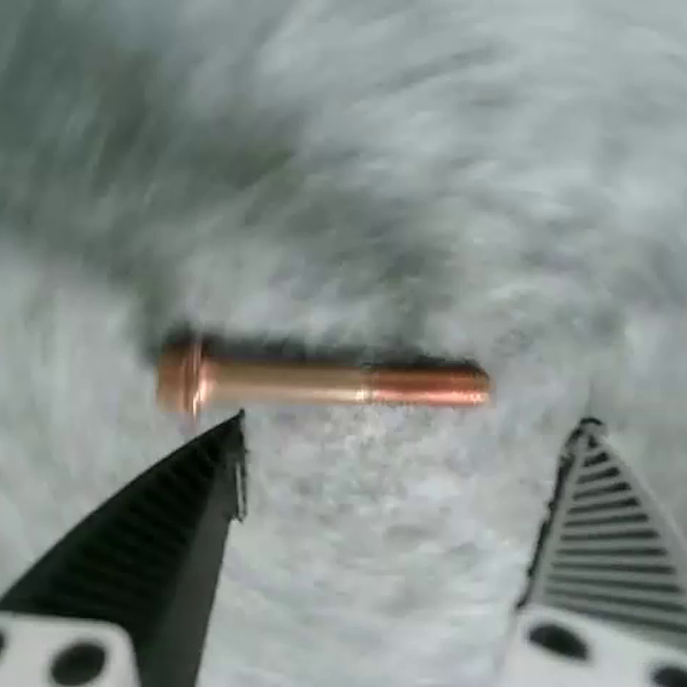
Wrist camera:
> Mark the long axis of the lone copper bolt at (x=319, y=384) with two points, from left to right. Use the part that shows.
(x=158, y=377) and (x=488, y=391)
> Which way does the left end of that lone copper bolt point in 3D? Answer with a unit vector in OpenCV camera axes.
(-1.00, -0.04, -0.08)
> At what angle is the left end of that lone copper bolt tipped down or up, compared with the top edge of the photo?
2 degrees up
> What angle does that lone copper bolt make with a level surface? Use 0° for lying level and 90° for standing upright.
1 degree
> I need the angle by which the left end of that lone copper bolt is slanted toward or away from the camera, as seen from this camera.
3 degrees toward
